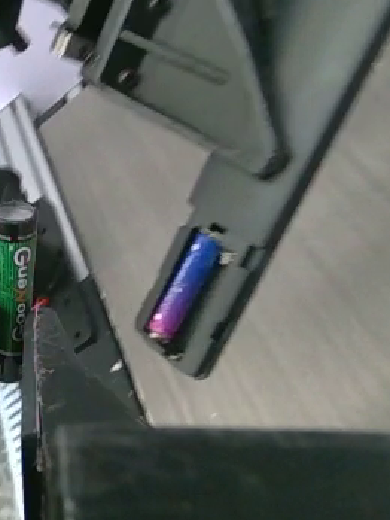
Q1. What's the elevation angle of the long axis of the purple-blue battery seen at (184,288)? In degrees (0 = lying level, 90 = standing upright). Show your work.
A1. Ends: upper (213,235); lower (155,340)
Axis, lower to upper (right, down, forward): x=0.45, y=-0.85, z=-0.28
Up: x=-0.47, y=-0.46, z=-0.75
Result: 23 degrees.

